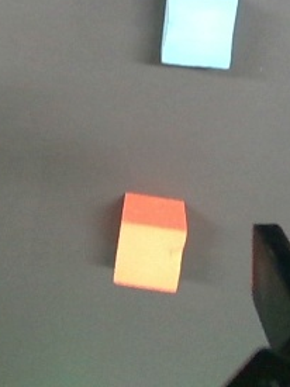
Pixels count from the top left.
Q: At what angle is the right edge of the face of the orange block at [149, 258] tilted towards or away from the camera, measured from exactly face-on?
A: away by 1 deg
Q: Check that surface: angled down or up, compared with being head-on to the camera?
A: down
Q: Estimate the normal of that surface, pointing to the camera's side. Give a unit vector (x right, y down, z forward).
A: x=0.01, y=0.40, z=-0.92
